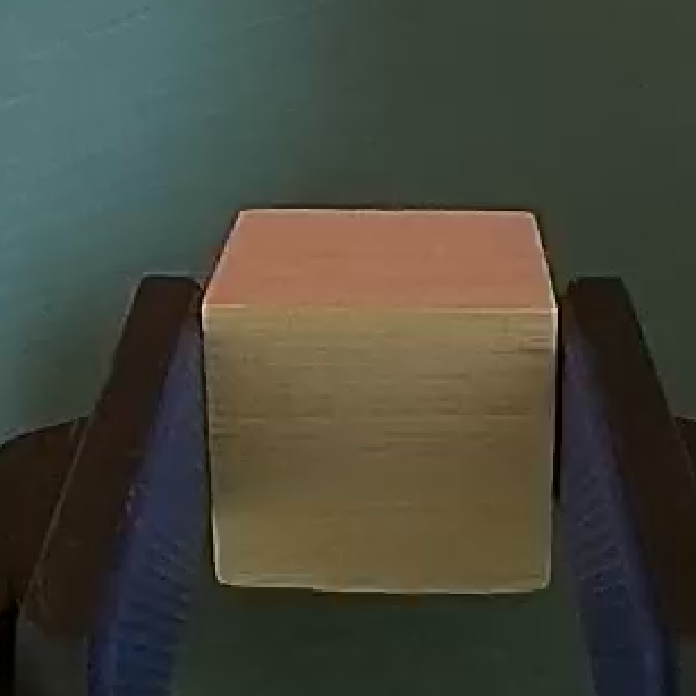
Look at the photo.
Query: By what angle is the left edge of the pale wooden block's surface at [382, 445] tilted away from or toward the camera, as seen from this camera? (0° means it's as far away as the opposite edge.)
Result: Away by 1 degree
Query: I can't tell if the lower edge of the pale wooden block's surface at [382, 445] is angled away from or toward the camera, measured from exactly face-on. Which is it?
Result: Away
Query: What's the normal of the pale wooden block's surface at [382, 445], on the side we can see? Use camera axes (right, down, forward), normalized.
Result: (-0.04, 0.44, -0.90)
